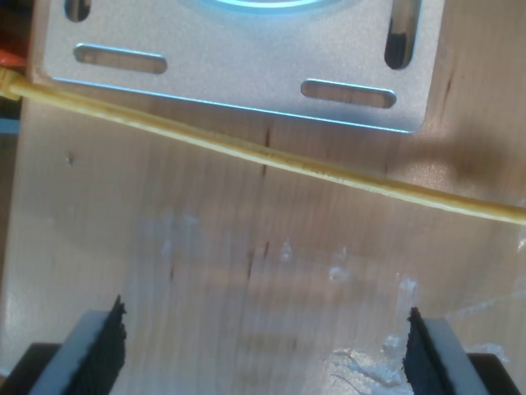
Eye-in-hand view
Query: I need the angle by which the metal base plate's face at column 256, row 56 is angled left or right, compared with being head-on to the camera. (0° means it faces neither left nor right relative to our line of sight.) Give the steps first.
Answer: Normal (right, down, forward): x=-0.02, y=0.13, z=-0.99
Result: 2 deg left
